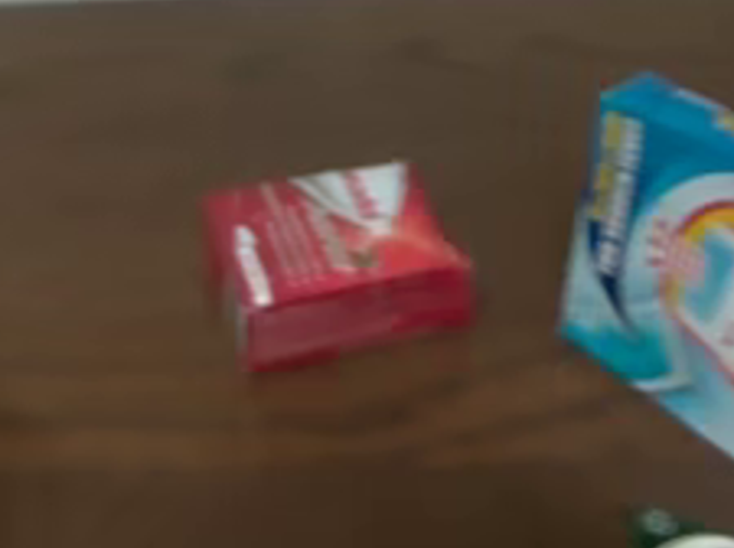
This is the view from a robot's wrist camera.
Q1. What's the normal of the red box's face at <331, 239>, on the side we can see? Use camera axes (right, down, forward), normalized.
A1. x=0.05, y=-0.73, z=-0.68

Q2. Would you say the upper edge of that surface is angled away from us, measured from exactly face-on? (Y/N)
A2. Y

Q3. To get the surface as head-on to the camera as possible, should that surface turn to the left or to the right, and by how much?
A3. Turn it to the left by 2 degrees

